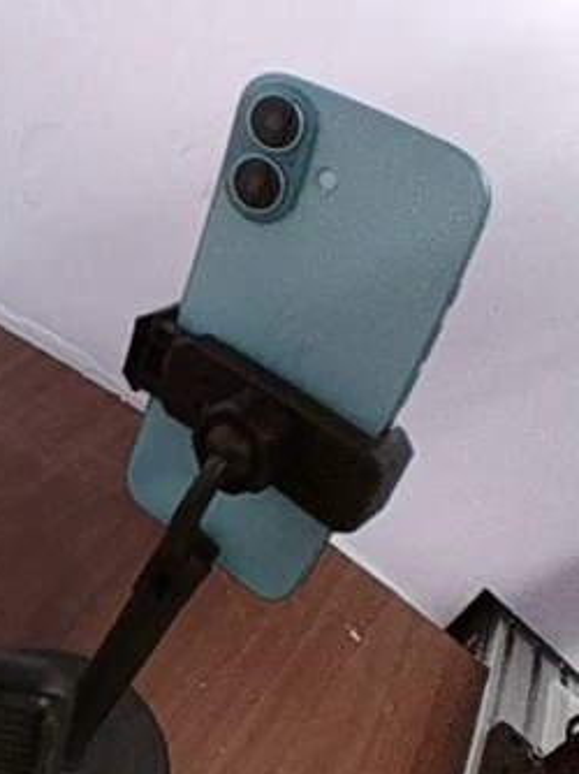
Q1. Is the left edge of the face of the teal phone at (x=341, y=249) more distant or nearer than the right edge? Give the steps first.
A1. Normal (right, down, forward): x=-0.39, y=0.23, z=-0.89
Result: More distant.

